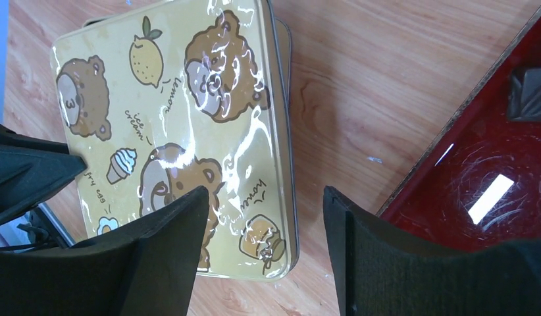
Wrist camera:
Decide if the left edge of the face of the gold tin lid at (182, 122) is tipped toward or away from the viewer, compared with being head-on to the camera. away
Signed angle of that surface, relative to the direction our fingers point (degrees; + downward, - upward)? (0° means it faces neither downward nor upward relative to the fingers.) -39
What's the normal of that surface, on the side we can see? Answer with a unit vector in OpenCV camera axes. [-0.41, 0.17, -0.89]
